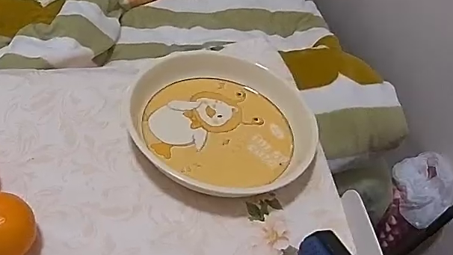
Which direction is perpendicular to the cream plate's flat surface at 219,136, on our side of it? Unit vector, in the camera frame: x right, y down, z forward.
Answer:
x=0.20, y=-0.69, z=-0.70
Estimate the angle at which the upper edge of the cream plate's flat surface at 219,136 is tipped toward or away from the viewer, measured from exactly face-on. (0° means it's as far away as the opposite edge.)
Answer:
away by 43°
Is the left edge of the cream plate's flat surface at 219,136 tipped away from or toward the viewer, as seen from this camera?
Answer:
toward
